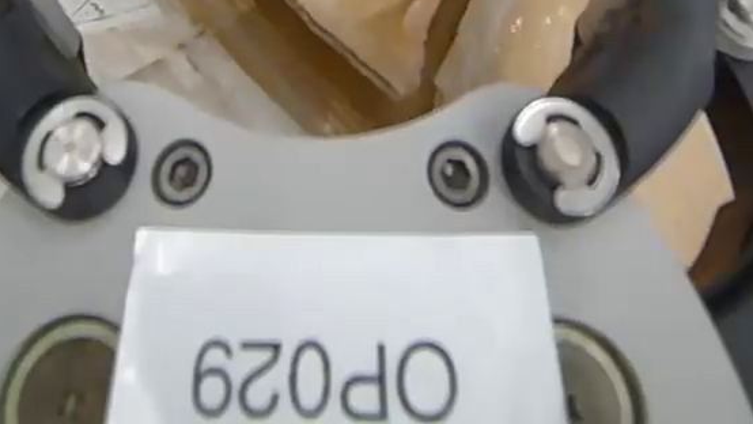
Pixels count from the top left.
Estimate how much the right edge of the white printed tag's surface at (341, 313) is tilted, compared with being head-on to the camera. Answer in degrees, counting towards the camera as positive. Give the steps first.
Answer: Normal (right, down, forward): x=0.08, y=-0.22, z=-0.97
Result: -2
